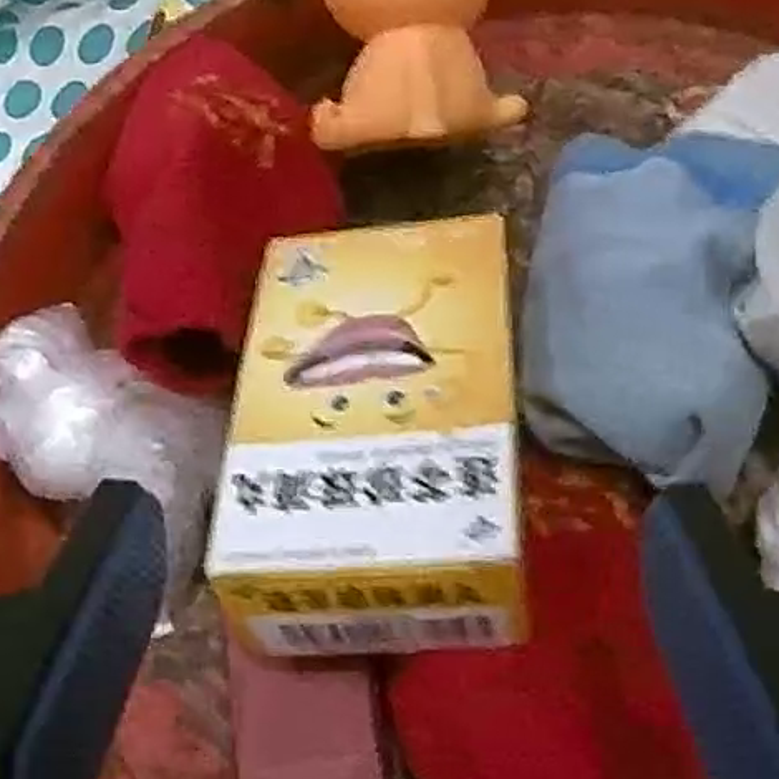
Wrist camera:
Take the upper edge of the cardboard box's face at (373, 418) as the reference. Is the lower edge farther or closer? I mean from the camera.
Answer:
Closer
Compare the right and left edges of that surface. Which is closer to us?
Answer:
Right
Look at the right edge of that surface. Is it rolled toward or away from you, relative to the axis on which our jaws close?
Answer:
Toward
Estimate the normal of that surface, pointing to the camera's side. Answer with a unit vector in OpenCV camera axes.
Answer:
x=-0.18, y=-0.60, z=-0.78
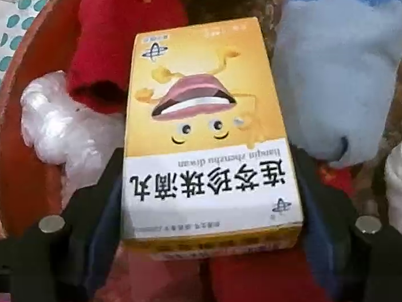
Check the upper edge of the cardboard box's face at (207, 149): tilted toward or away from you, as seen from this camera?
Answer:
Away
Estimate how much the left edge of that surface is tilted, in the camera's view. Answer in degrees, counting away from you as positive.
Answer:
7
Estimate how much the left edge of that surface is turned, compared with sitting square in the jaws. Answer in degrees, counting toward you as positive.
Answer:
-7
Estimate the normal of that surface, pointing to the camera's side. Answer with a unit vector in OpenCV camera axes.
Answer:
x=-0.12, y=-0.40, z=-0.91
